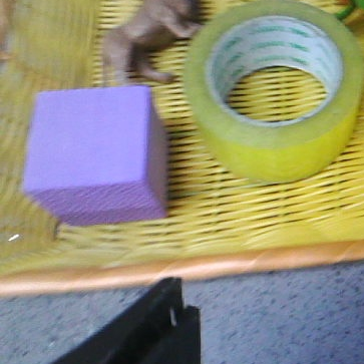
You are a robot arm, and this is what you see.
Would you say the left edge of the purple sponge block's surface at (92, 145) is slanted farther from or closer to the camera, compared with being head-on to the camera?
Farther

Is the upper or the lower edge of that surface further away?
Upper

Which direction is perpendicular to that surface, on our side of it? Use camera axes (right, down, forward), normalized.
(-0.19, -0.40, -0.90)

